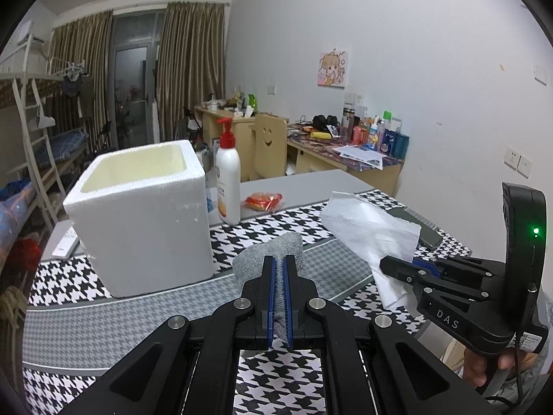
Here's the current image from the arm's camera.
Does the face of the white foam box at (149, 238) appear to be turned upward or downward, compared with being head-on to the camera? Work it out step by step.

Normal (right, down, forward): [0.47, 0.50, -0.73]
Result: Downward.

